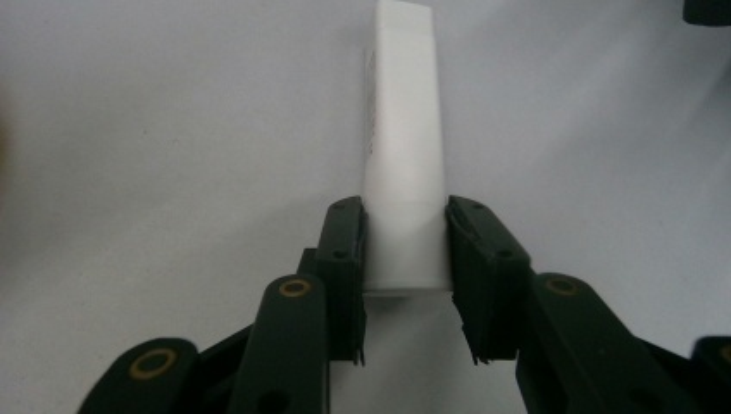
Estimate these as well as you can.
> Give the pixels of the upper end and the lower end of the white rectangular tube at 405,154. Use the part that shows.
401,1 and 409,294
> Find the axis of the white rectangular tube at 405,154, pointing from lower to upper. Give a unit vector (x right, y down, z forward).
(0.01, -0.93, 0.36)
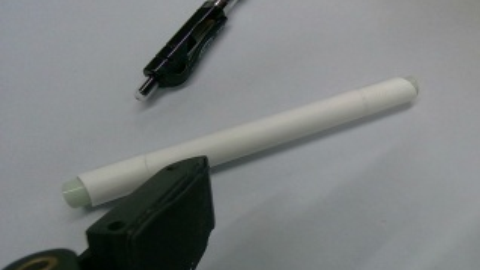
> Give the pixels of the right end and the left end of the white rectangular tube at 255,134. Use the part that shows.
417,86 and 62,192
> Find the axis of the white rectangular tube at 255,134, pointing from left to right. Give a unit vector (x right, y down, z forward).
(0.95, -0.29, 0.04)
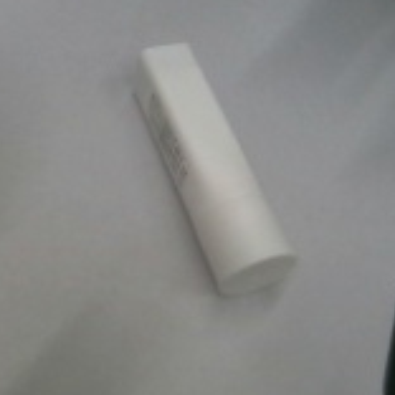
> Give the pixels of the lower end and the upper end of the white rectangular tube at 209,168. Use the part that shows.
263,286 and 152,46
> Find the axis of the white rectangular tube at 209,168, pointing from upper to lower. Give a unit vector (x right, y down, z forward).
(0.36, 0.81, -0.47)
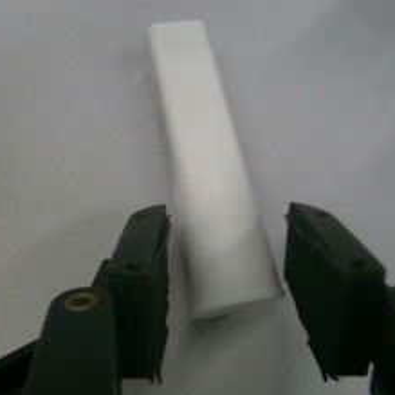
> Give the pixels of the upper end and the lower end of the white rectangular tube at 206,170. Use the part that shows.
174,20 and 236,310
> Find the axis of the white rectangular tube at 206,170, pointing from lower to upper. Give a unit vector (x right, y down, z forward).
(-0.18, -0.92, 0.36)
